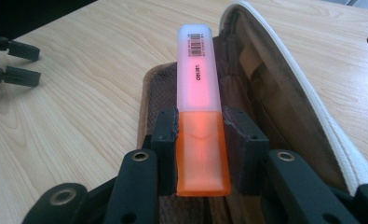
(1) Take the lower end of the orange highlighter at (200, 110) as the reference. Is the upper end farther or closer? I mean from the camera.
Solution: Farther.
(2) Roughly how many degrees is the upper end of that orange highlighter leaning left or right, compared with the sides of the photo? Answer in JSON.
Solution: {"direction": "left", "degrees": 3}
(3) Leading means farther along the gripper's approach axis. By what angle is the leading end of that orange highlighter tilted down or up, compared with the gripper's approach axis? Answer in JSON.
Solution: {"direction": "up", "degrees": 45}
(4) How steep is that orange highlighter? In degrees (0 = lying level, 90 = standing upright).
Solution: 12 degrees.
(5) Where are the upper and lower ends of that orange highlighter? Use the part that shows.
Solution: (196, 23) and (204, 196)
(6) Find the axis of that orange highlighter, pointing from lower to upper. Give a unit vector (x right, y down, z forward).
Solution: [0.00, -0.89, 0.46]
